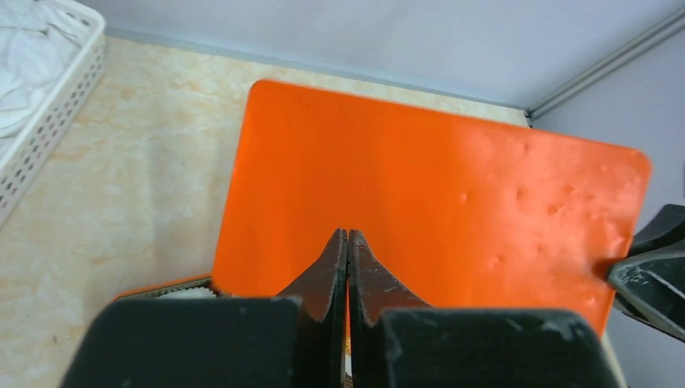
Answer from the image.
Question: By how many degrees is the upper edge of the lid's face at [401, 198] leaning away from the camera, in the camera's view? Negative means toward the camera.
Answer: 2

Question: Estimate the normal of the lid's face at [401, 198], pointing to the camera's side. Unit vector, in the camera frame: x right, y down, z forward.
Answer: (-0.22, -0.04, -0.98)

